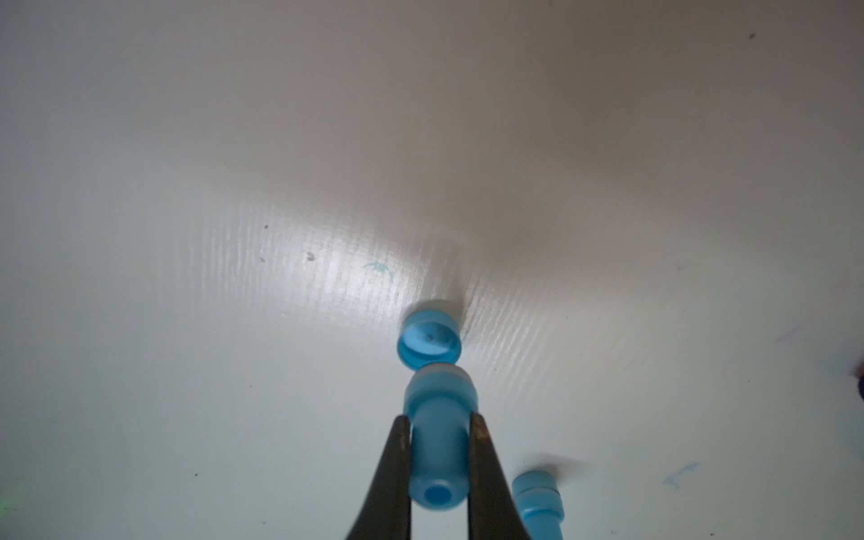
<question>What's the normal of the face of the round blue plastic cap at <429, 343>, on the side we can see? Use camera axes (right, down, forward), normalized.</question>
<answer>[0.01, 0.34, -0.94]</answer>
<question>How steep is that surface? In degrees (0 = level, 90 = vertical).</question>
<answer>7 deg.</answer>
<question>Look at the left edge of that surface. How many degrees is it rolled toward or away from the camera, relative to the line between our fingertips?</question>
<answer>Toward by 2 deg.</answer>
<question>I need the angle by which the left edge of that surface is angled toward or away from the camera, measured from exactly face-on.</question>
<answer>Toward by 1 deg.</answer>
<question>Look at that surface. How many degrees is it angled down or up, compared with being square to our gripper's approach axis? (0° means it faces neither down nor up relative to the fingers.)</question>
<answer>Up by 7 deg.</answer>
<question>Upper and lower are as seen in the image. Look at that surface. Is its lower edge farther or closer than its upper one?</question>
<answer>Farther.</answer>
